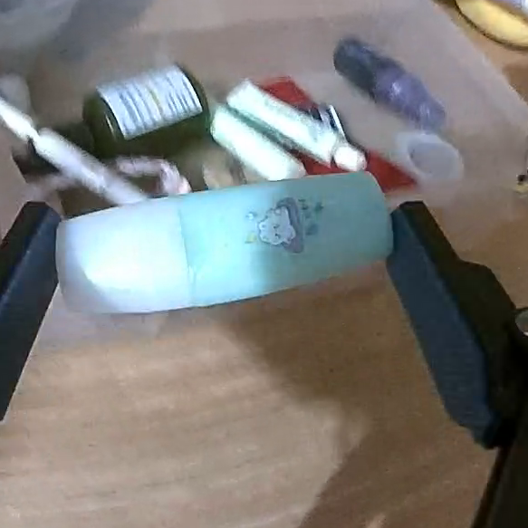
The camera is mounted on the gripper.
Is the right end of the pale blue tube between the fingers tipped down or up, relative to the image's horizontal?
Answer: Up.
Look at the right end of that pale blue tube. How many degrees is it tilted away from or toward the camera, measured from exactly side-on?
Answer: 7° away.
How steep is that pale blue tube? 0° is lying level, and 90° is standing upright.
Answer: 6°.
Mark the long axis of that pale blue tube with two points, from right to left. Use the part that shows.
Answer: (388, 210) and (58, 272)
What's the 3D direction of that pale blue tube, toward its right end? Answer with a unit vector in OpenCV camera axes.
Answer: [0.96, -0.20, 0.17]
